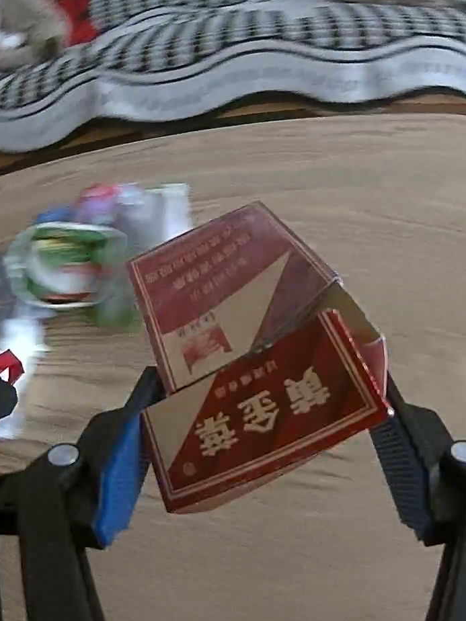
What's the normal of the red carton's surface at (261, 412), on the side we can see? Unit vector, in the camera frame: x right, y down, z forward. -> [-0.33, -0.46, -0.82]
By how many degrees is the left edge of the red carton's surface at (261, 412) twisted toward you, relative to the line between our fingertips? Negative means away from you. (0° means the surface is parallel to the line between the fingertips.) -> -15
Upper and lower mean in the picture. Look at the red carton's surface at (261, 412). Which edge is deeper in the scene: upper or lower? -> Upper
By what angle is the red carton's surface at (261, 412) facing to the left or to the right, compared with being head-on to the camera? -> Left by 16°
